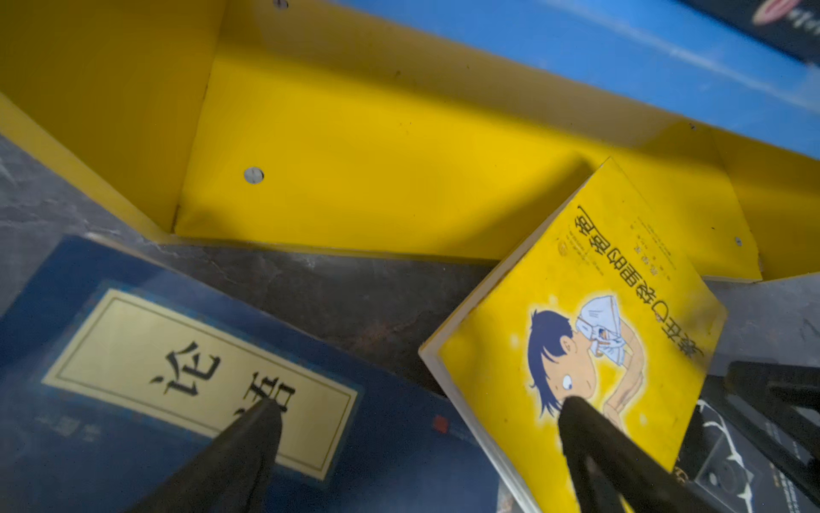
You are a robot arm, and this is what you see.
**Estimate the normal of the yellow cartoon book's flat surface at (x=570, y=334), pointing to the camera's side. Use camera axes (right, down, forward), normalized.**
(0.37, -0.25, -0.89)

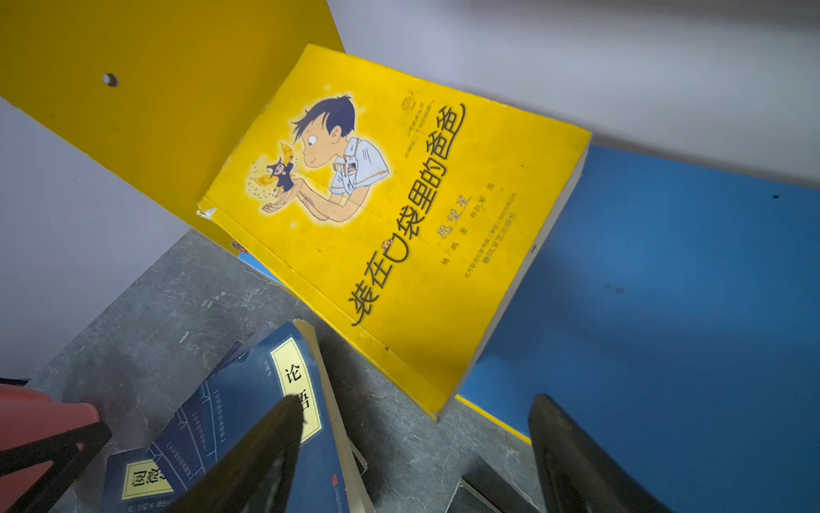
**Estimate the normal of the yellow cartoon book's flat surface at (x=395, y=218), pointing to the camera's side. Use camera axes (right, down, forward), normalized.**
(-0.30, -0.30, -0.90)

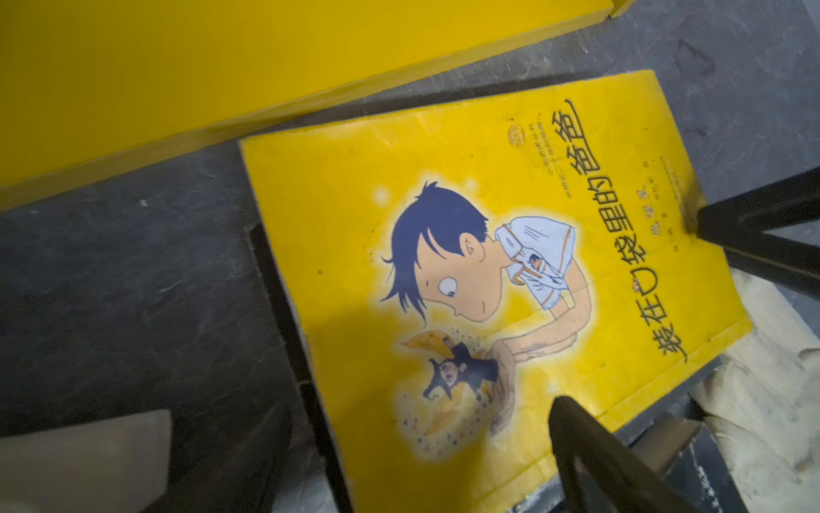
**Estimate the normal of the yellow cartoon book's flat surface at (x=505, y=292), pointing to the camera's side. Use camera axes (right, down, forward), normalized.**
(0.27, -0.17, -0.95)

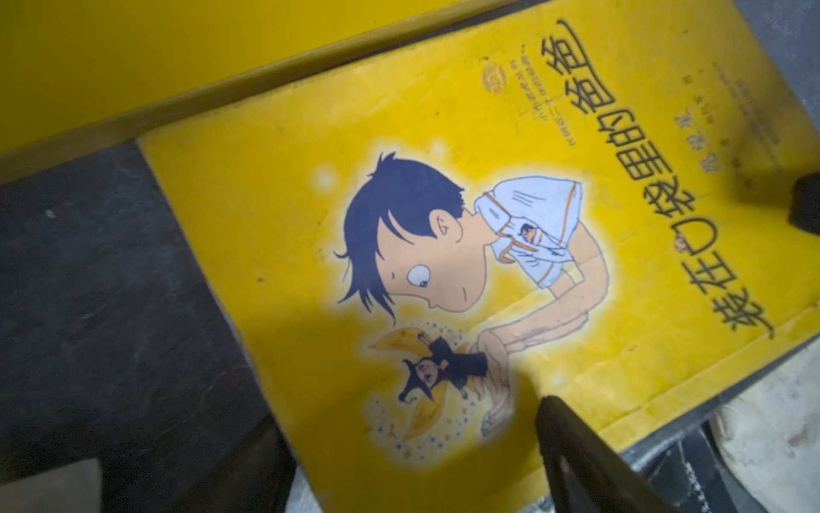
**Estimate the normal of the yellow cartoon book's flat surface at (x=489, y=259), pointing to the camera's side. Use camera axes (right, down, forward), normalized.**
(0.12, -0.18, -0.98)

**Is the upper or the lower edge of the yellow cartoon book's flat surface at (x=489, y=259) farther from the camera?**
Upper.

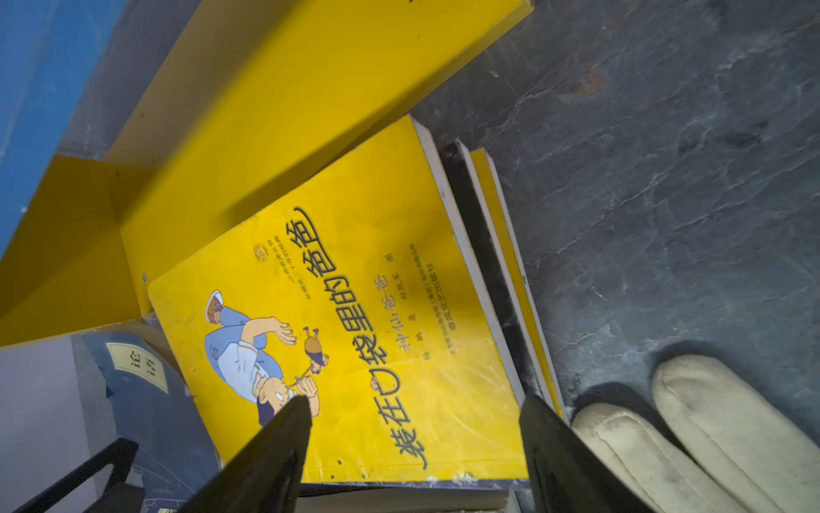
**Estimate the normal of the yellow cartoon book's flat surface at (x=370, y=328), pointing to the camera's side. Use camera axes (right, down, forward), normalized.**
(-0.38, 0.18, -0.91)

